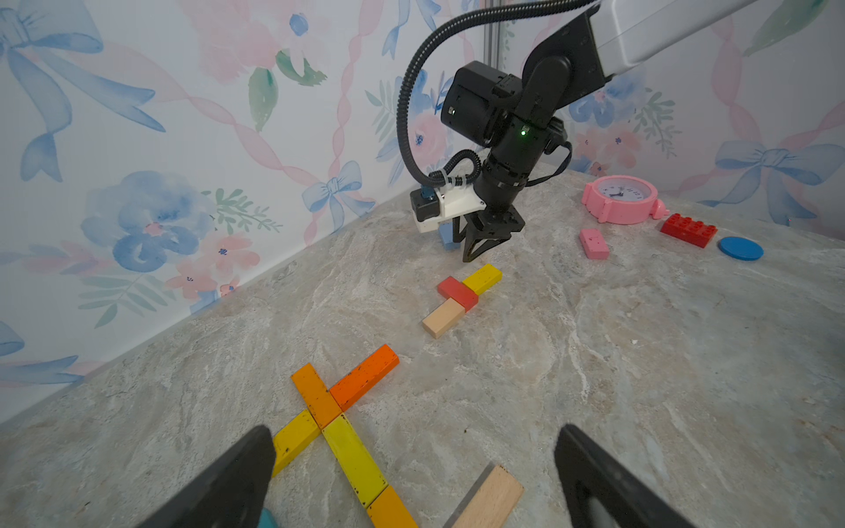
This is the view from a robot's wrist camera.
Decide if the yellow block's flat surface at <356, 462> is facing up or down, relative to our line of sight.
up

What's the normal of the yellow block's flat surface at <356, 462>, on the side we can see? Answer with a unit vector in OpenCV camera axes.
x=-0.11, y=-0.74, z=-0.66

